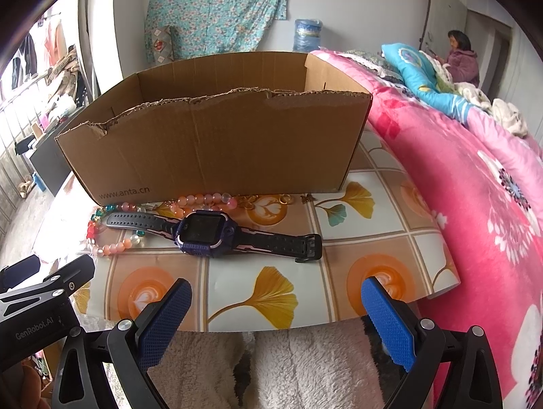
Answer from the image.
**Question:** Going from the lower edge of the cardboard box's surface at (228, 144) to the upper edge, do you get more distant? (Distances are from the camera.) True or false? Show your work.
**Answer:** Normal (right, down, forward): [0.06, 0.72, -0.69]
Result: false

